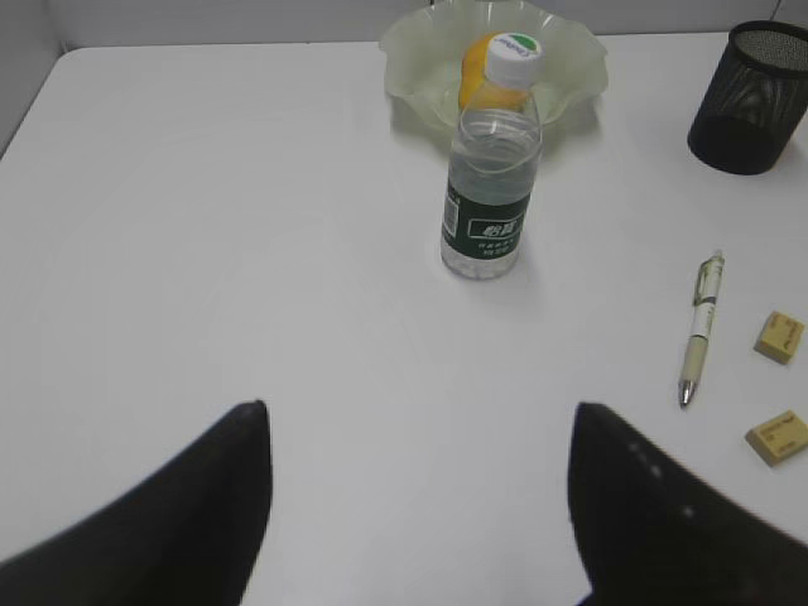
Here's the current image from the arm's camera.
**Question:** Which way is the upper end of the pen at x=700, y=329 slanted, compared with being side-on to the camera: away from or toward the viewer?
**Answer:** away from the viewer

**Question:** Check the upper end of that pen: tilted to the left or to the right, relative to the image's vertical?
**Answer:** to the right

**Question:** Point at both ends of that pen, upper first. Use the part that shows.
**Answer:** x=715, y=250 and x=685, y=407

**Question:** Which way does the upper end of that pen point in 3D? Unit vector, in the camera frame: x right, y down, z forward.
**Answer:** (0.42, -0.70, 0.58)

